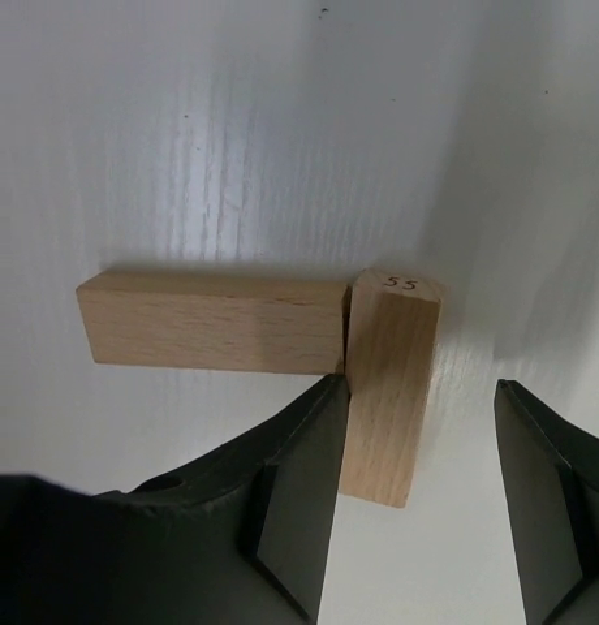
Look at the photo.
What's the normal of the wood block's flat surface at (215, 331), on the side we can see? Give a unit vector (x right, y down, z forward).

[-0.22, 0.41, -0.88]

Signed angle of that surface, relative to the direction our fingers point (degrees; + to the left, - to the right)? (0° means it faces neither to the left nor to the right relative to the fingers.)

1

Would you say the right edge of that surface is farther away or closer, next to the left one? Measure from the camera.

Closer.

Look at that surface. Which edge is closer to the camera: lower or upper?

The upper edge.

